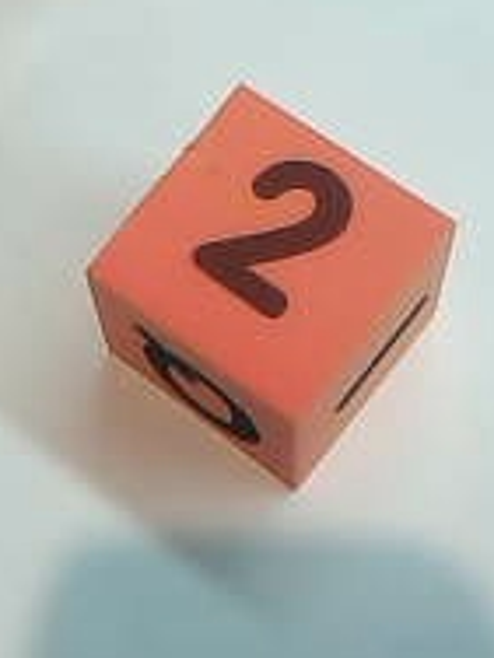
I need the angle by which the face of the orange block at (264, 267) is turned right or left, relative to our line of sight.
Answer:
Left by 1 degree
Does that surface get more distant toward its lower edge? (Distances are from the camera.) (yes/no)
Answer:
No
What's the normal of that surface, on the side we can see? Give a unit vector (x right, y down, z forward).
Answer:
x=-0.02, y=-0.31, z=-0.95
